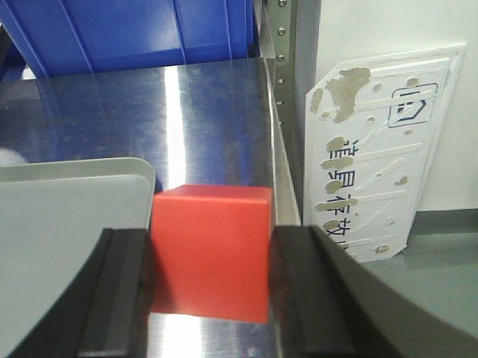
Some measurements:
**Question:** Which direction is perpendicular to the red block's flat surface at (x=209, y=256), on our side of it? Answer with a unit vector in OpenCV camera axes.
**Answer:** x=-0.09, y=0.18, z=-0.98

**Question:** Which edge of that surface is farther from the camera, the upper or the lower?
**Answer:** The lower edge

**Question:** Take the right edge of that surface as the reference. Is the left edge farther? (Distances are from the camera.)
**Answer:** Yes

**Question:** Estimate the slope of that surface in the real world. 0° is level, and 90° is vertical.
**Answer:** 54 deg

